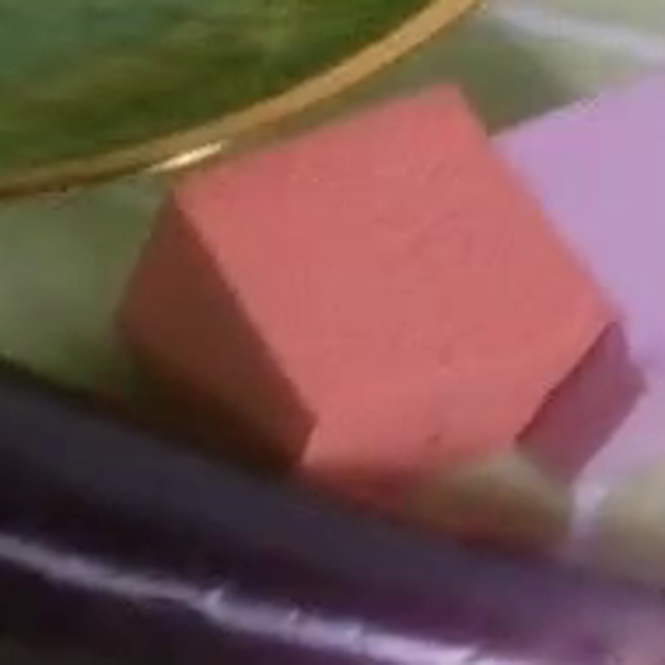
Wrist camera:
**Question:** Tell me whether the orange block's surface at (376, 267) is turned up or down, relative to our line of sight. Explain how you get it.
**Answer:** Normal (right, down, forward): x=0.25, y=-0.45, z=-0.85
Result: Up

